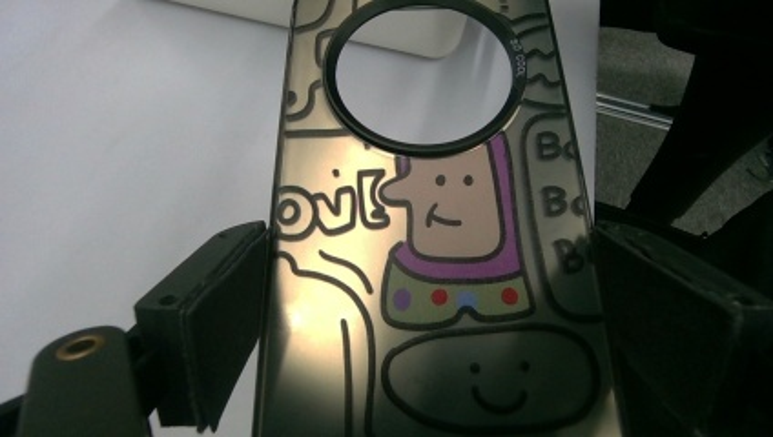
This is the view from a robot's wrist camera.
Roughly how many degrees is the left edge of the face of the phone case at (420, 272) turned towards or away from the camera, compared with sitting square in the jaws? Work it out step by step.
Normal (right, down, forward): [-0.02, -0.33, -0.94]
Line between the fingertips: [1.00, 0.00, 0.00]
Result: 1 degree away from the camera
